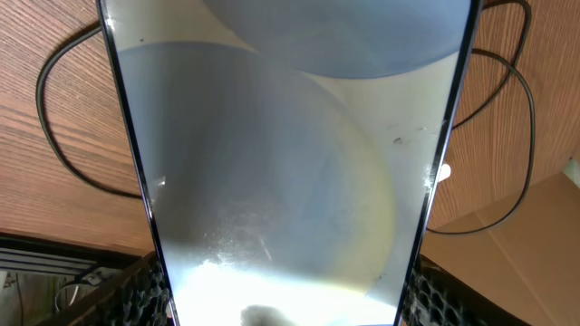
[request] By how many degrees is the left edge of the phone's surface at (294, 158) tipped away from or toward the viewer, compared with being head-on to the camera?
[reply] 3° away
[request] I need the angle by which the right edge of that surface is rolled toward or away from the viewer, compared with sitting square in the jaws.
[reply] 4° toward
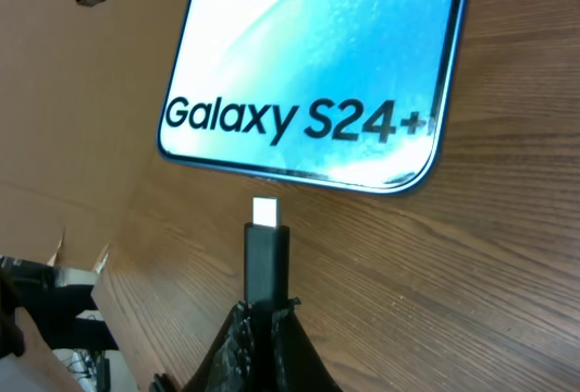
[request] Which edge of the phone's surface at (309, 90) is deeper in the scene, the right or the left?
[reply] left
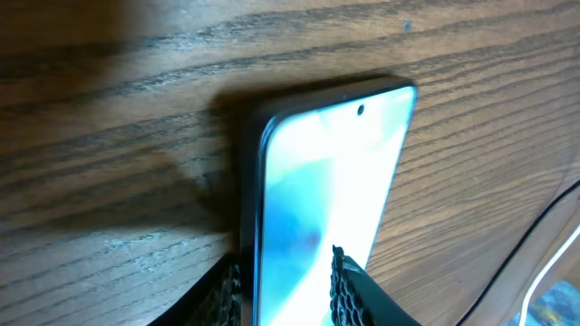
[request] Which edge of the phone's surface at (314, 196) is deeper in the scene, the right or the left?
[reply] right
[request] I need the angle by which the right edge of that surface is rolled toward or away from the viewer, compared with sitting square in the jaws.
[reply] 33° away
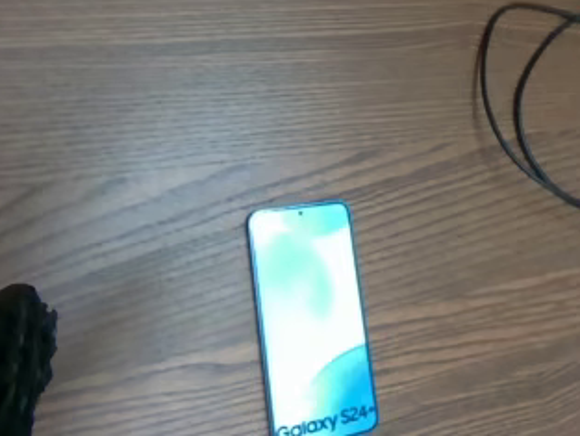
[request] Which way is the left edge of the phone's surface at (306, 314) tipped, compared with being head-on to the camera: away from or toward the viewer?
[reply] toward
